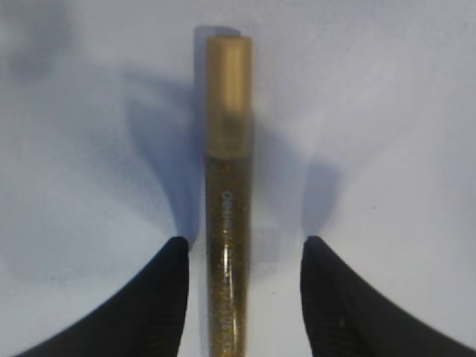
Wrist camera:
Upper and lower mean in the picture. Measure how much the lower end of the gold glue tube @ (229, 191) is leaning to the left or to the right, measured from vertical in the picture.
0°
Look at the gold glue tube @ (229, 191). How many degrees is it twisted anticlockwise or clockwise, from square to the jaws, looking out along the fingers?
0°
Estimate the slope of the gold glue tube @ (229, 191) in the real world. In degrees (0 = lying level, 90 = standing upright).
5°
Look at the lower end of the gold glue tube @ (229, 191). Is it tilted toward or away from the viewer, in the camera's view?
away from the viewer
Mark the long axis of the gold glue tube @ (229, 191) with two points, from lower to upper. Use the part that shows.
(228, 356) and (229, 36)
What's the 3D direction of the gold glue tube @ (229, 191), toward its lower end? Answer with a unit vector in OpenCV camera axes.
(-0.01, 0.94, 0.35)
